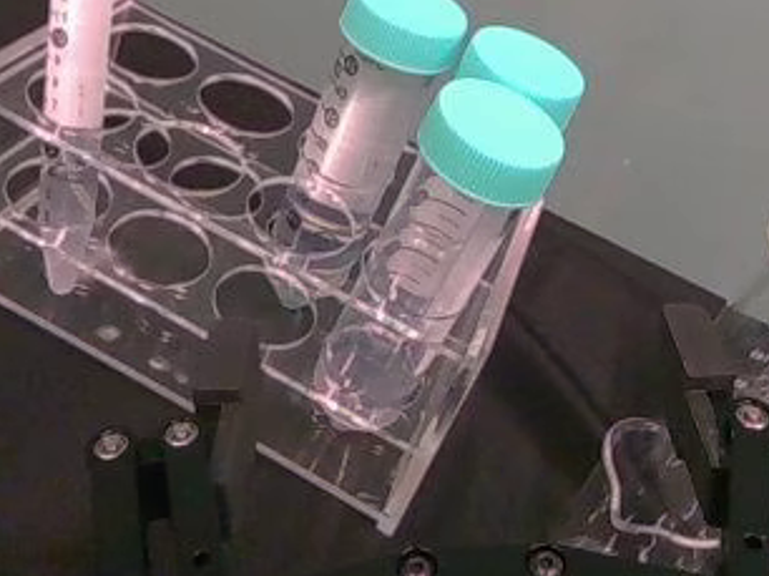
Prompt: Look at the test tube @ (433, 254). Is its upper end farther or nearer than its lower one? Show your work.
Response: Ends: upper (522, 97); lower (338, 423)
Axis, lower to upper (right, down, forward): x=0.34, y=-0.61, z=-0.72
Result: Nearer

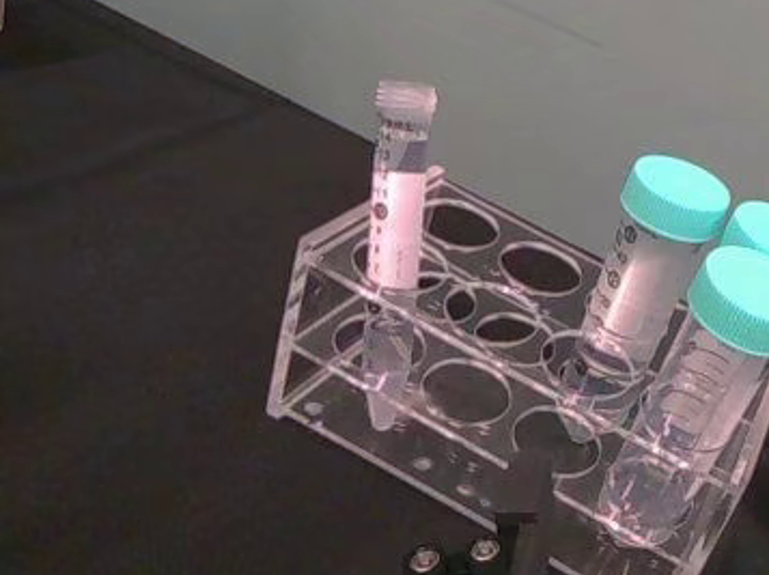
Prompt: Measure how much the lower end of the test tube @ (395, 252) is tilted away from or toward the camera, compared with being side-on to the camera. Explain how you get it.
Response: Ends: lower (384, 429); upper (406, 82)
Axis, upper to lower (right, down, forward): x=-0.03, y=0.85, z=0.53
Result: 31° away

